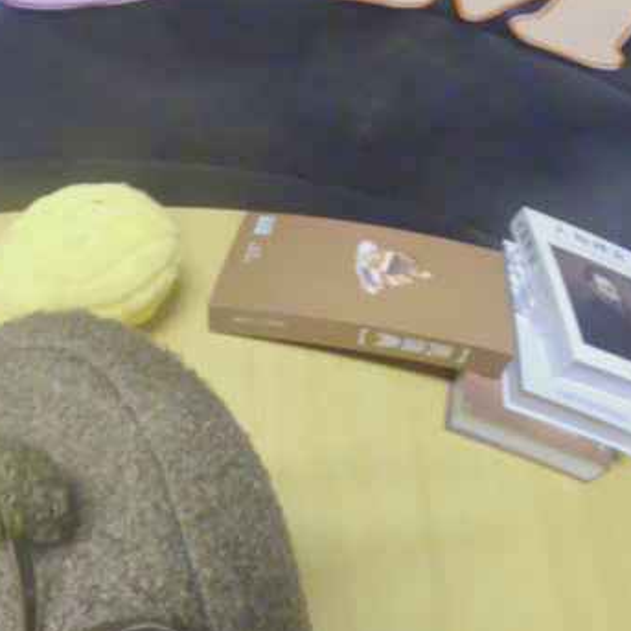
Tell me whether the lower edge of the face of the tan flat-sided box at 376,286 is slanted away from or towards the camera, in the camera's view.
Towards

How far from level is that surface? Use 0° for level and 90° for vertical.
8°

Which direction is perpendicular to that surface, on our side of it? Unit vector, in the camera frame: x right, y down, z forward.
[0.10, -0.70, -0.70]

